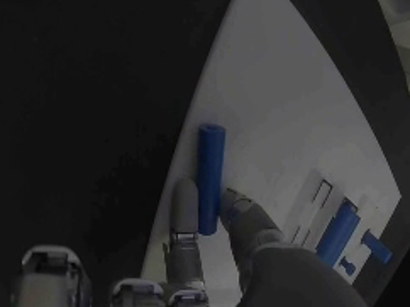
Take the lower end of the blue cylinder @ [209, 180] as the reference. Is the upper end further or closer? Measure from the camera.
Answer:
closer
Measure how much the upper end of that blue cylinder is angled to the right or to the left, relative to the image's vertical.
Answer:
to the right by 3 degrees
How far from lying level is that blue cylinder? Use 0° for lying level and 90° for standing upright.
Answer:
4 degrees
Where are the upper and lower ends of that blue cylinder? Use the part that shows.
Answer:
[213, 124] and [207, 235]
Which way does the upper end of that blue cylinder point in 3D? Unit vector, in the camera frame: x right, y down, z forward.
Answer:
x=0.05, y=-0.94, z=-0.33
